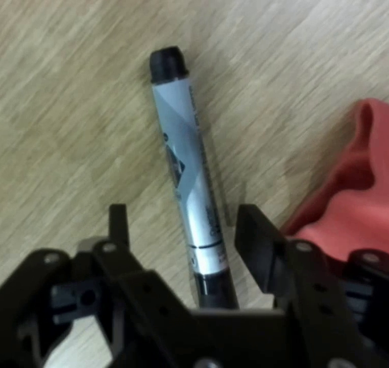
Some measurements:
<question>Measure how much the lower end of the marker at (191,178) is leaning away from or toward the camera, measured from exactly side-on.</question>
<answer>18° away from the camera.</answer>
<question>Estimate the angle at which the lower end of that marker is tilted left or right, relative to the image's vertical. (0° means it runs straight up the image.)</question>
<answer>12° right.</answer>
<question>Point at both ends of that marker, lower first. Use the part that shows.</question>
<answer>(218,310) and (163,48)</answer>
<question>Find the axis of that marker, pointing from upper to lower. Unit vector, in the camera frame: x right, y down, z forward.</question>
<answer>(0.19, 0.94, 0.29)</answer>
